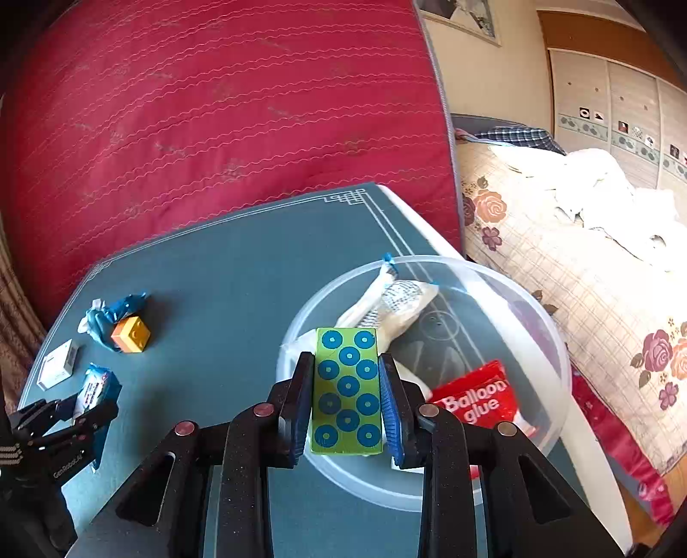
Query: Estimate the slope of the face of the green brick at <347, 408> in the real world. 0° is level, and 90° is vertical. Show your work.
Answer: Normal (right, down, forward): (0.00, -0.59, -0.81)
Up: (-0.12, -0.78, -0.62)
Result: 17°
